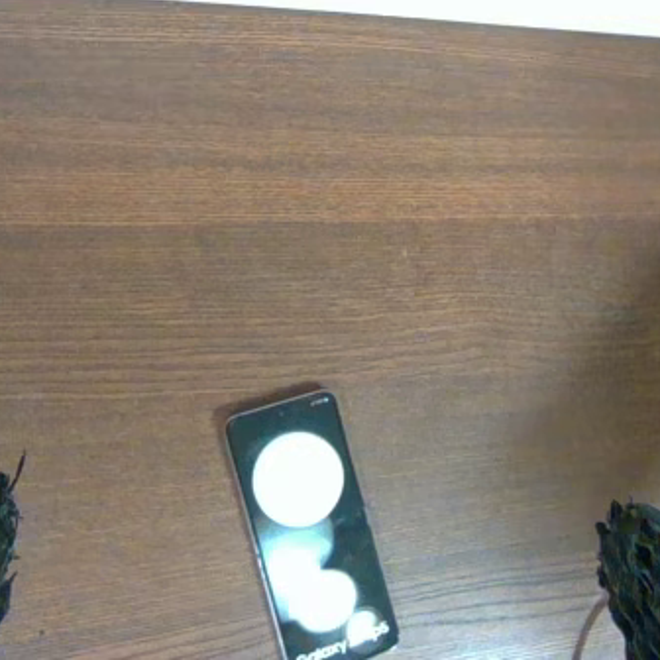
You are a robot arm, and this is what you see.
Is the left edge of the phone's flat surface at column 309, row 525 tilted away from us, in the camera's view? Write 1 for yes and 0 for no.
0
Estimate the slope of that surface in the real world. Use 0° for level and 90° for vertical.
1 degree
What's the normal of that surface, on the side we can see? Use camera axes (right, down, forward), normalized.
(0.25, -0.08, -0.97)
